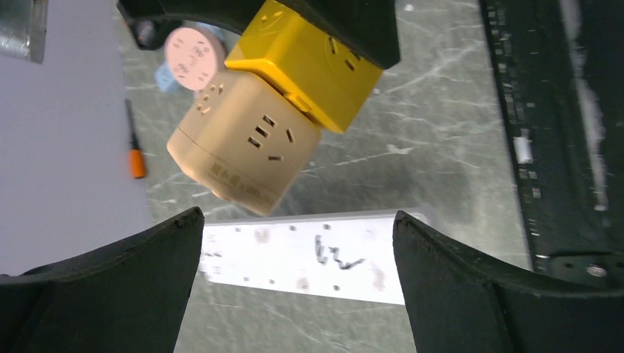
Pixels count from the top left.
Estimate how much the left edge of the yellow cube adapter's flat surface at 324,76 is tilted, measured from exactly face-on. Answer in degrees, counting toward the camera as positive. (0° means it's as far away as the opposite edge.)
37
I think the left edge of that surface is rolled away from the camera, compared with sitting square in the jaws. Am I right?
No
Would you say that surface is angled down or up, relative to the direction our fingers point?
Up
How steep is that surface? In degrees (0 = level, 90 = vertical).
67°
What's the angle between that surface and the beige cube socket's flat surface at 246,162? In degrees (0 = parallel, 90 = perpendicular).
5°
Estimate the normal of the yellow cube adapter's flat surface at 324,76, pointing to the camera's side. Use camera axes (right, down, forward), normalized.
(0.57, 0.29, -0.77)
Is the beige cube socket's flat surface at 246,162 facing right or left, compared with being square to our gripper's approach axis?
Right
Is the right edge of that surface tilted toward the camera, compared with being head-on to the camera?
No
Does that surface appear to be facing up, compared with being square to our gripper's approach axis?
Yes
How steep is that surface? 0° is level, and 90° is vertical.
62°
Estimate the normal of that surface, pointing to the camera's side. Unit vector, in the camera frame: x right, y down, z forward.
(0.50, 0.27, -0.82)
